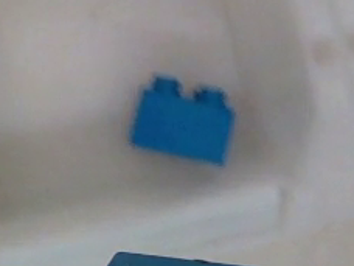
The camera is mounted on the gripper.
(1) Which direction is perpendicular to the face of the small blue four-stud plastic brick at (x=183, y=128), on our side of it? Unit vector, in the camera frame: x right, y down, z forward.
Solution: (0.04, 0.04, -1.00)
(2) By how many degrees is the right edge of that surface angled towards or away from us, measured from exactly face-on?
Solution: 3° away
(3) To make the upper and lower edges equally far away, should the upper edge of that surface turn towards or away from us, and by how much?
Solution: Turn it 2° away from us
